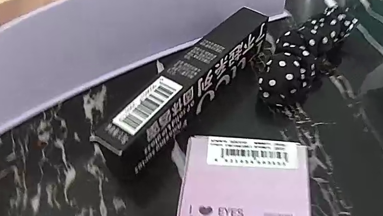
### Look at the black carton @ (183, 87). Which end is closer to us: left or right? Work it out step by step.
Ends: right (264, 14); left (107, 166)
Axis, left to right (right, down, forward): [0.60, -0.63, 0.50]
Result: Left

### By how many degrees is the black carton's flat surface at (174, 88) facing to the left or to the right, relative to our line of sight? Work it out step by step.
Normal (right, down, forward): [-0.03, -0.65, -0.76]
Result: Left by 5 degrees

